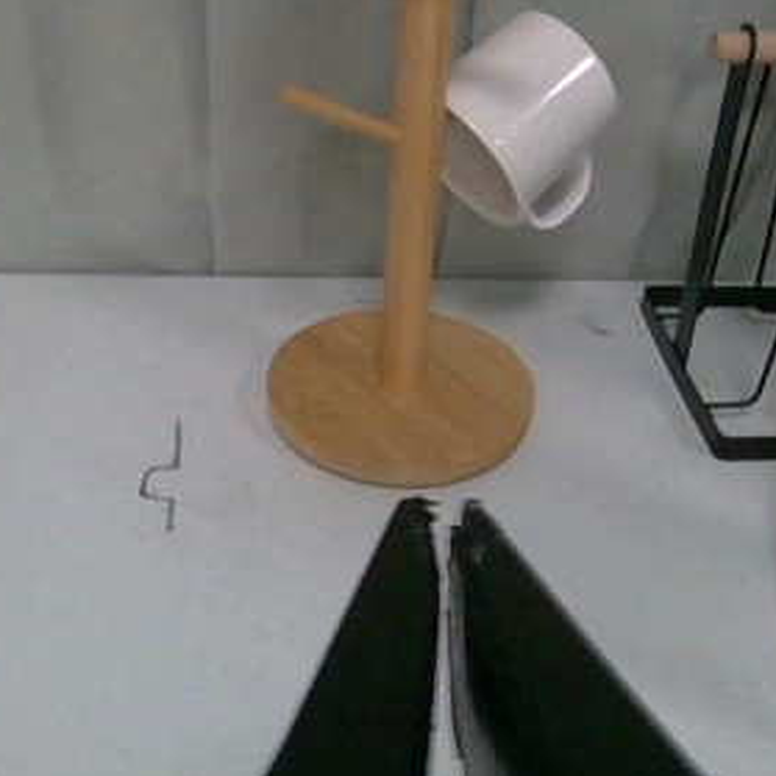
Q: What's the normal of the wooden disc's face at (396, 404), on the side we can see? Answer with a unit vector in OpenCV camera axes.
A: [0.06, -0.78, -0.62]
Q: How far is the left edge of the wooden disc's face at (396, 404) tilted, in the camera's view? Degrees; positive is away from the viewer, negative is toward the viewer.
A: -5
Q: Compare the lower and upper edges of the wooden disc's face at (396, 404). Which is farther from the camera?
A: The upper edge.
